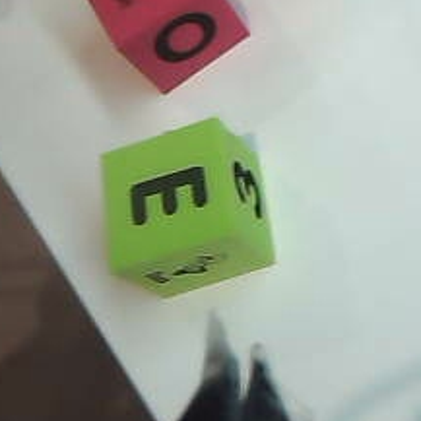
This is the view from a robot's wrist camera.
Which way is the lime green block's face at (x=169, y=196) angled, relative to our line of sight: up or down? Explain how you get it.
Normal (right, down, forward): [-0.35, -0.27, -0.90]
Result: Up

